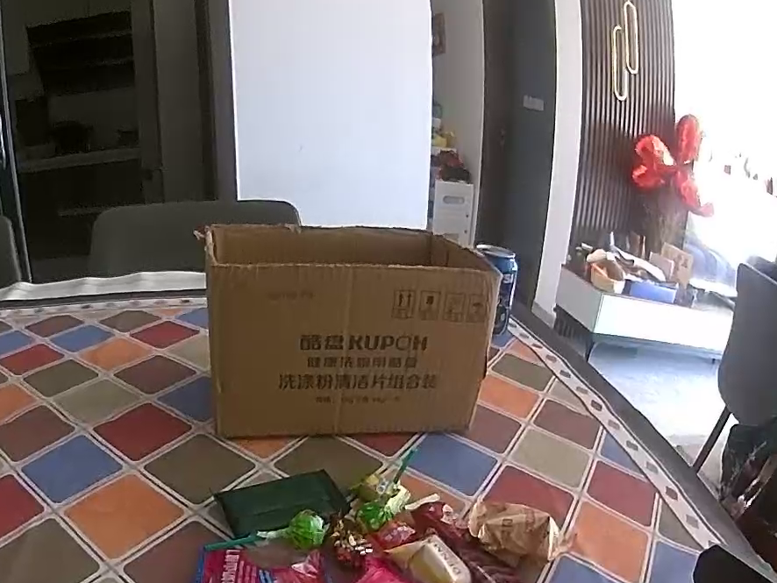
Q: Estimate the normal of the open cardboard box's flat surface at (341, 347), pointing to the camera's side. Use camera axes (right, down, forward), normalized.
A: x=0.28, y=0.34, z=-0.90
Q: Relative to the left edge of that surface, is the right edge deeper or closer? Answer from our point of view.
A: Deeper
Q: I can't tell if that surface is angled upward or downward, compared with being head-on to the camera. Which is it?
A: Down
